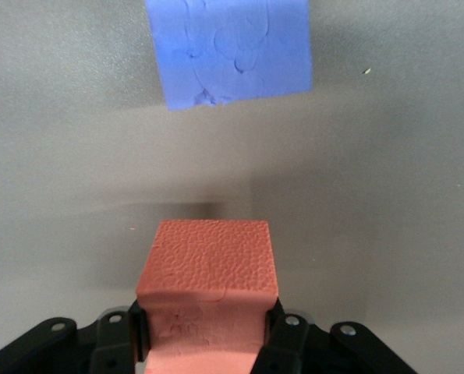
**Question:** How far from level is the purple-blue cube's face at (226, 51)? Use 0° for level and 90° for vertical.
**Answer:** 2 degrees

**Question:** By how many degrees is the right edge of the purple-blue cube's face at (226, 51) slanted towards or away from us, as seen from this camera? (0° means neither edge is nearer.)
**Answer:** away by 4 degrees

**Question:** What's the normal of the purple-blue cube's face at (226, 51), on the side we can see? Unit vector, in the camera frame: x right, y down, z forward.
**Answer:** [0.09, 0.38, -0.92]

